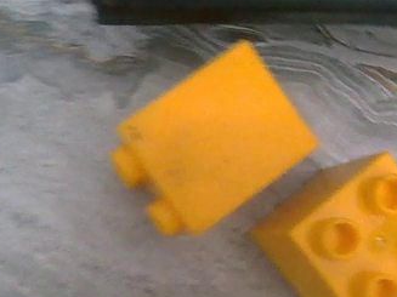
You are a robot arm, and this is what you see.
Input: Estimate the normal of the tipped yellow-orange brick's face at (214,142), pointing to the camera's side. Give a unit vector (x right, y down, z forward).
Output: (0.16, -0.17, -0.97)
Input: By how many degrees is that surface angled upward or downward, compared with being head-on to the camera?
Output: 10° up
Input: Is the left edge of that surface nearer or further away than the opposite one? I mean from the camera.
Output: Nearer
